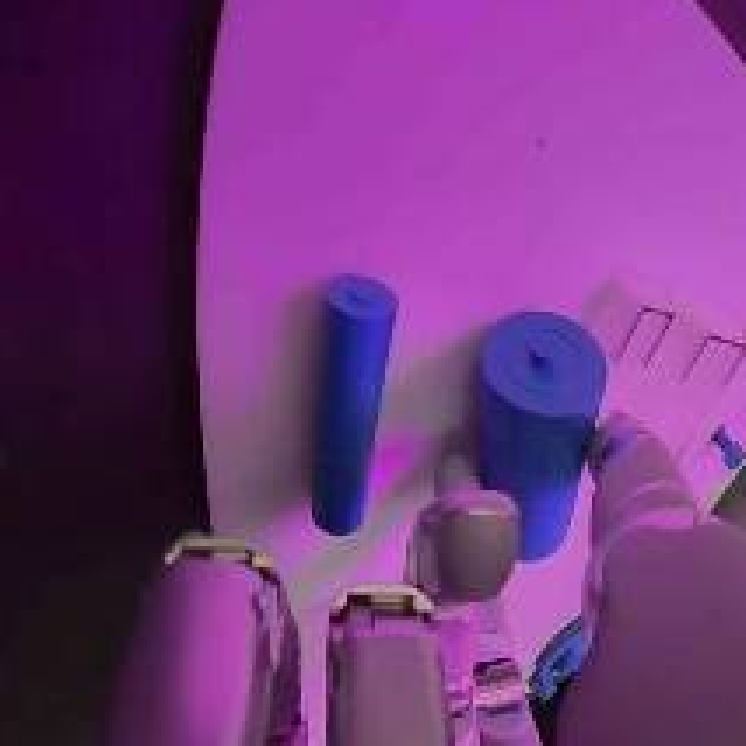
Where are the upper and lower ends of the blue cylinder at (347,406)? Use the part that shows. (368,278) and (333,534)
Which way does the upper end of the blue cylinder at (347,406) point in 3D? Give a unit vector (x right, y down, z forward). x=0.17, y=-0.83, z=-0.53
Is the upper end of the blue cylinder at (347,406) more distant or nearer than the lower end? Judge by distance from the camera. Nearer
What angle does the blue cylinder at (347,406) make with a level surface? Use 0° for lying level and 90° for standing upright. 1 degree
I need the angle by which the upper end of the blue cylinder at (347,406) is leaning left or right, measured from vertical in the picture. Right by 8 degrees
